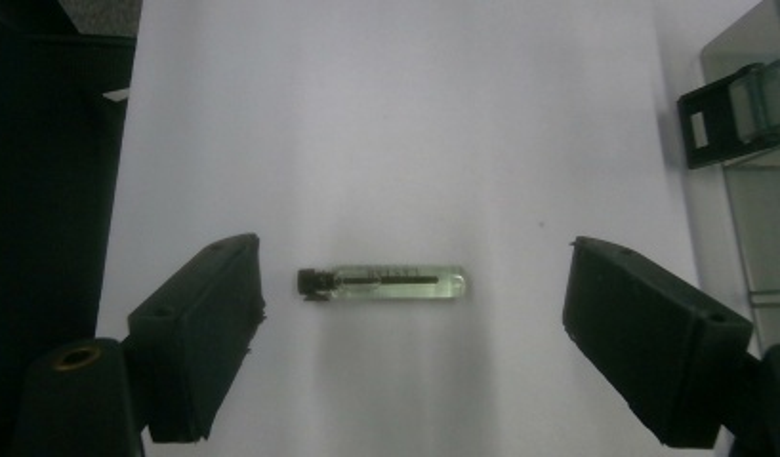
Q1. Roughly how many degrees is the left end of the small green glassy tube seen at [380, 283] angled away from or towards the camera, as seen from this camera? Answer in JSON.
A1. {"direction": "towards", "degrees": 6}

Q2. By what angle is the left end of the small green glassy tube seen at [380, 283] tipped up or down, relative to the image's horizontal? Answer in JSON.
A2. {"direction": "down", "degrees": 1}

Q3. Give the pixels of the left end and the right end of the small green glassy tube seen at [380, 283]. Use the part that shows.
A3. [298, 284] and [463, 281]

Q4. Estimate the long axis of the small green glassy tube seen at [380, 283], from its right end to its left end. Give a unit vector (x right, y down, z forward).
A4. (-0.99, 0.01, -0.13)

